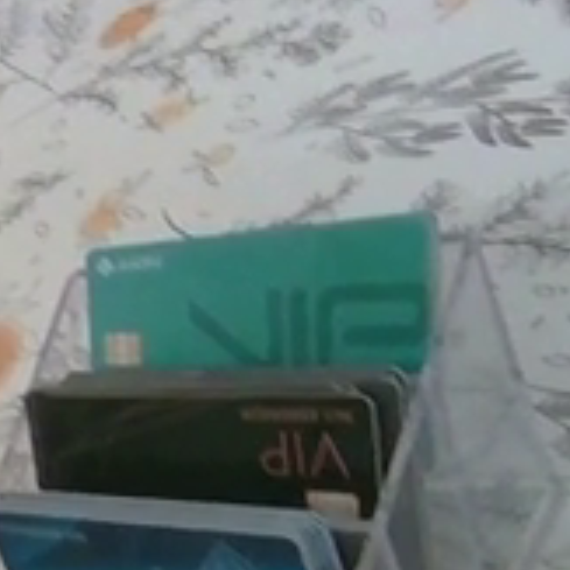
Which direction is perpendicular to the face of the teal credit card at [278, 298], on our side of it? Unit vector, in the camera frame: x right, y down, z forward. x=-0.53, y=-0.04, z=-0.85
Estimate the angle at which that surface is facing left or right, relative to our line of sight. 32° left.
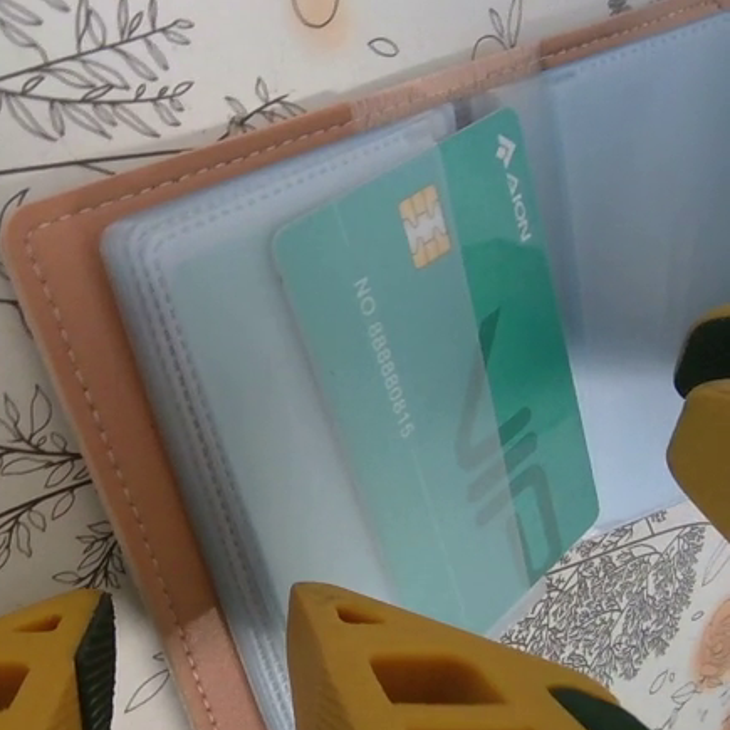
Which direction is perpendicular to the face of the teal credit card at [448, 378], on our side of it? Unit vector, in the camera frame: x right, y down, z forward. x=0.69, y=0.12, z=-0.72
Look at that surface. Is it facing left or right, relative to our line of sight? Right.
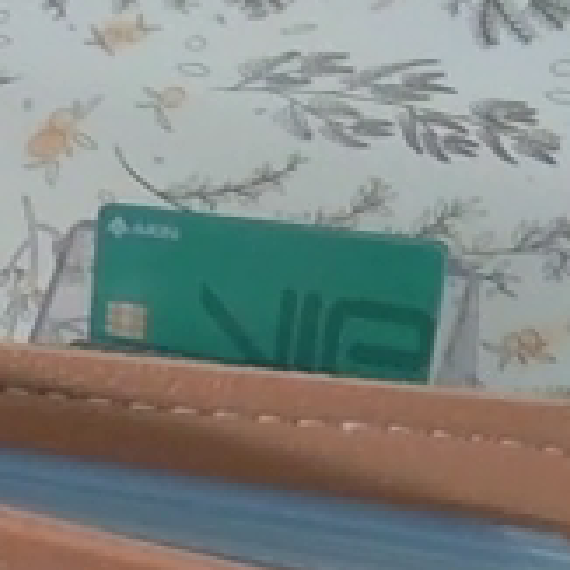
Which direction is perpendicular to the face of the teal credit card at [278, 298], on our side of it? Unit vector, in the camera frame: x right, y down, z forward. x=-0.35, y=-0.11, z=-0.93
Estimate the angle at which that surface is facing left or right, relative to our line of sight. 21° left.
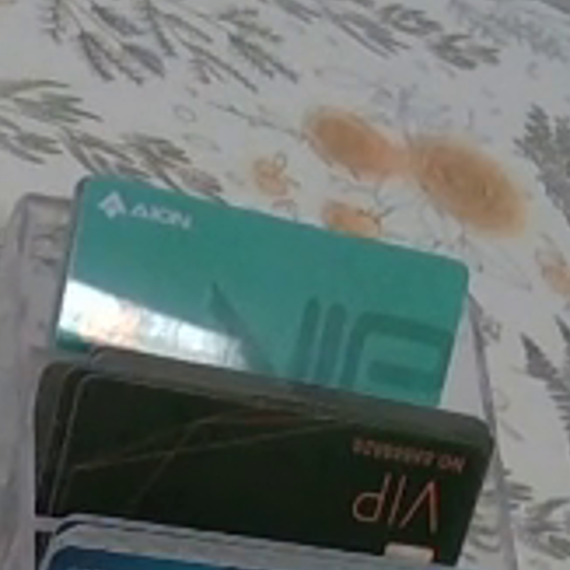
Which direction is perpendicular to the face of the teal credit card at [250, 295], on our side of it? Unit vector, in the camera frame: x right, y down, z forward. x=0.51, y=-0.13, z=-0.85
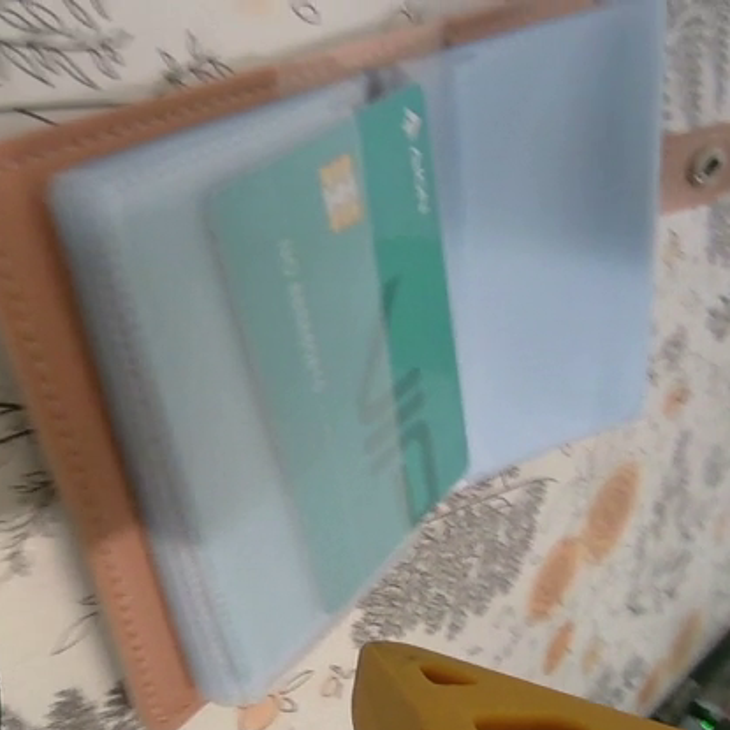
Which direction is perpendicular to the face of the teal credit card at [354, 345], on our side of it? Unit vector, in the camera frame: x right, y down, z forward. x=0.78, y=0.19, z=-0.59
